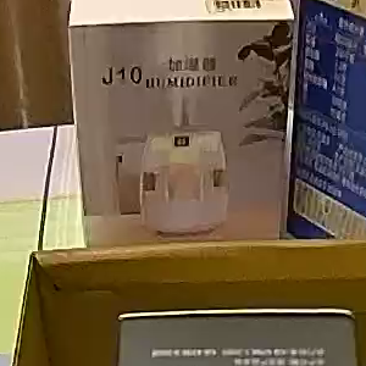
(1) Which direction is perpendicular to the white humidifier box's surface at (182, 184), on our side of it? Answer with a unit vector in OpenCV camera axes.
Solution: x=0.08, y=0.54, z=-0.84
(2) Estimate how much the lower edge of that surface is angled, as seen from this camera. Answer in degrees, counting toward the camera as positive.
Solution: -33
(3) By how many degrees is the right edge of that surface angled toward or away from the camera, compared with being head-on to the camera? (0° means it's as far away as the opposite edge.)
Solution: away by 5°
